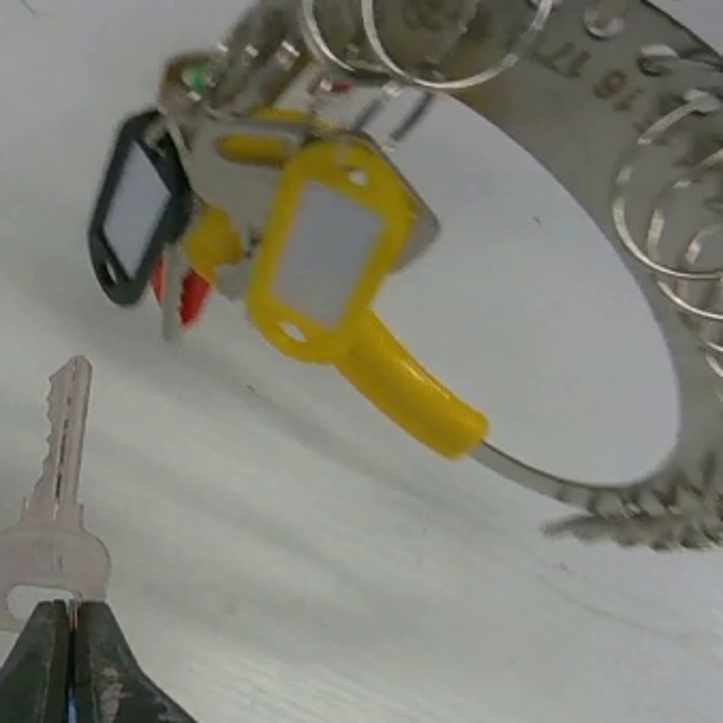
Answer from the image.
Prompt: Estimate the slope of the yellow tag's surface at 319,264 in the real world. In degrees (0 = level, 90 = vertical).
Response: 73°.

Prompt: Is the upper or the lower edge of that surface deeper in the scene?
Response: The lower edge.

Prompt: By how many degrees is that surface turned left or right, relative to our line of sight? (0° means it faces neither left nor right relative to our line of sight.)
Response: Left by 27°.

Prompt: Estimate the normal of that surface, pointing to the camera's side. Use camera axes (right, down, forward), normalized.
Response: [-0.40, 0.44, -0.81]

